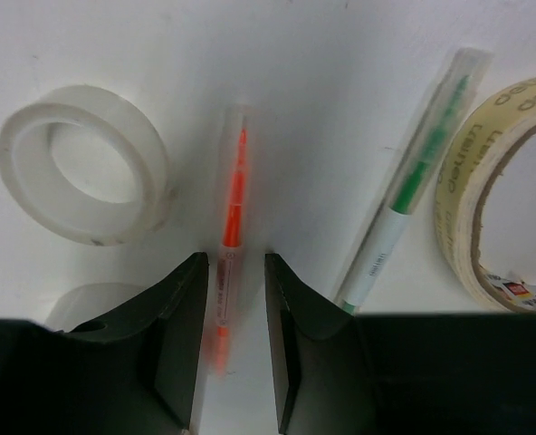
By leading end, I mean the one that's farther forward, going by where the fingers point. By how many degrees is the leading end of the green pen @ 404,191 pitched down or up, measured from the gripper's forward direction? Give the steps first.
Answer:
Ends: upper 475,49; lower 345,311
Axis, lower to upper (right, down, forward): (0.21, -0.81, -0.54)
Fingers: (-0.04, -0.77, 0.64)
Result: up by 74°
